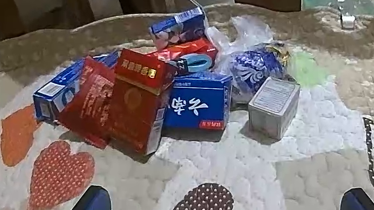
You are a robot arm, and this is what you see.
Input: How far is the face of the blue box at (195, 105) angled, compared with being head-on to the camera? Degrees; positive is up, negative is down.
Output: -6
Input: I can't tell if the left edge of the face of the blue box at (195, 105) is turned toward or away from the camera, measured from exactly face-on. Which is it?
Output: away
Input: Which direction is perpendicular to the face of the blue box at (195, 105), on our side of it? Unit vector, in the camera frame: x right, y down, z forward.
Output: (-0.35, 0.09, -0.93)
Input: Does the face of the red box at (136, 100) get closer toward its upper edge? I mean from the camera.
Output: yep
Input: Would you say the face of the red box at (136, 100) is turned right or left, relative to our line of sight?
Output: left
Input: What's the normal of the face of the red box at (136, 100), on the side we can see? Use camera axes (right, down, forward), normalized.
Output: (-0.49, 0.13, -0.86)
